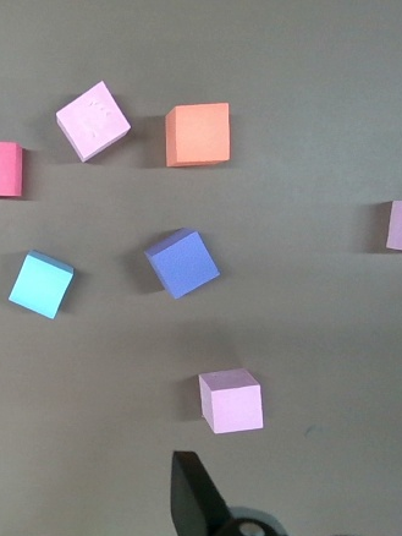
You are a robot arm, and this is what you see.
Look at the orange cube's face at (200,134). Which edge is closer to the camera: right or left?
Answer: The left edge
